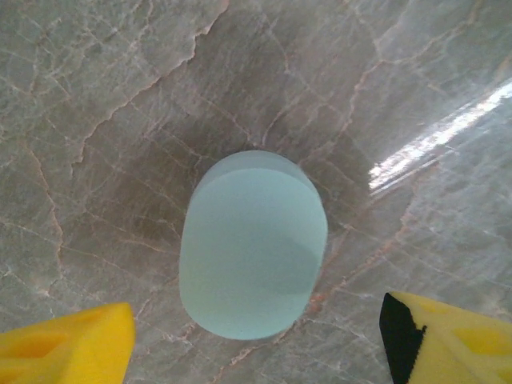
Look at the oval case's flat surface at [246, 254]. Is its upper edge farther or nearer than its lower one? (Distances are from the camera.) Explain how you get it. Normal (right, down, forward): (-0.01, 0.35, -0.93)
Result: nearer
